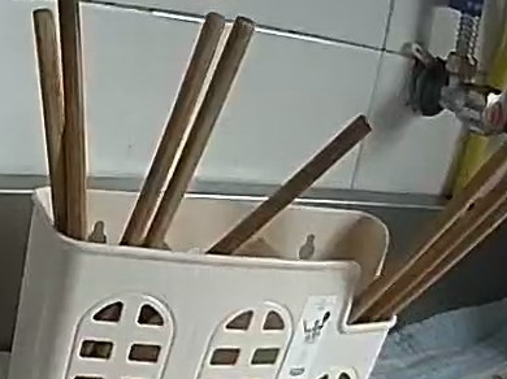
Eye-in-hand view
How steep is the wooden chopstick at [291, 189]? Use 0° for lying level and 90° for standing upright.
58 deg
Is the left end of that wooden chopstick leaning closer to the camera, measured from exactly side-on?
no
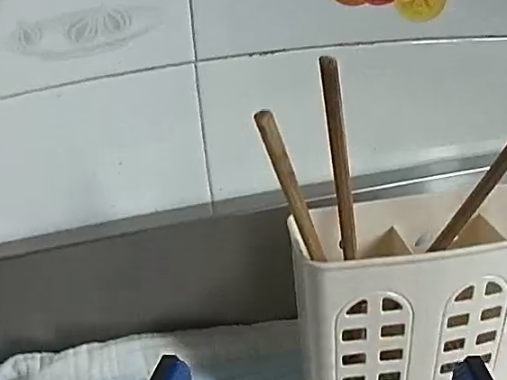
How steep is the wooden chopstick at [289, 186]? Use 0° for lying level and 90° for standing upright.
66 deg
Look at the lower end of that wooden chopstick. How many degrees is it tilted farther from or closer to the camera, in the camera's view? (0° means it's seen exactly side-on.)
farther from the camera by 46 deg
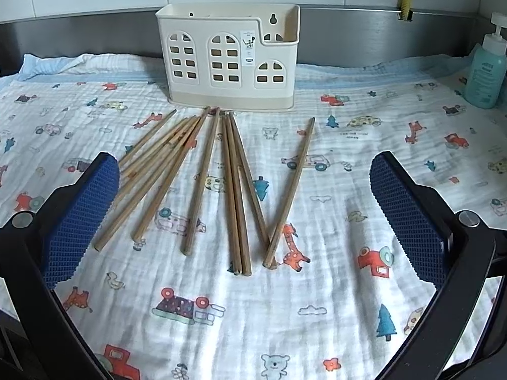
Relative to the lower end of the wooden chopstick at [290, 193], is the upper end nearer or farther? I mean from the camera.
farther
